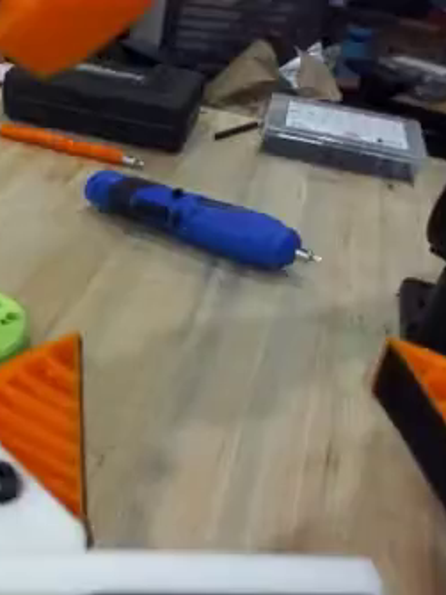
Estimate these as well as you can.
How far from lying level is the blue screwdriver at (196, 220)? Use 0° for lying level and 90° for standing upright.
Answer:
1 degree
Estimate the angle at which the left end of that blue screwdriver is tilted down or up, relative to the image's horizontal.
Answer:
up by 20 degrees
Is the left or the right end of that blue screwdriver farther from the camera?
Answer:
left
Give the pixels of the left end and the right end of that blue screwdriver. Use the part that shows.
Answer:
(87, 180) and (310, 261)
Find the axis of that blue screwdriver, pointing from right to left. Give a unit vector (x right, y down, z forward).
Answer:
[-0.89, -0.38, 0.26]
